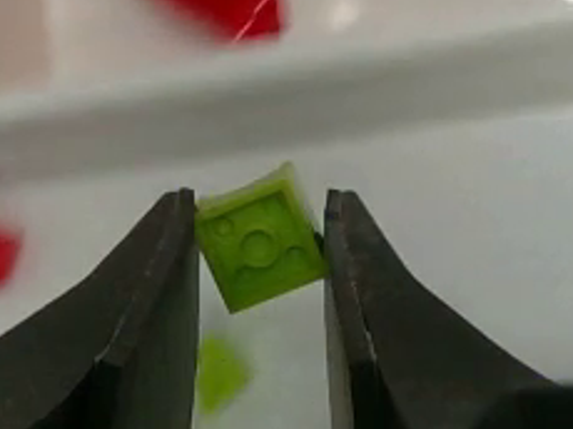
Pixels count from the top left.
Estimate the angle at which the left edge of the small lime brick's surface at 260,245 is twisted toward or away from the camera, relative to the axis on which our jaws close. Toward the camera by 1 degree
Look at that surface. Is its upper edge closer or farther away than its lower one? Closer
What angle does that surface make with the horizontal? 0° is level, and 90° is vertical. 19 degrees
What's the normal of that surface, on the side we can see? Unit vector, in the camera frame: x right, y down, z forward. [0.00, 0.16, -0.99]
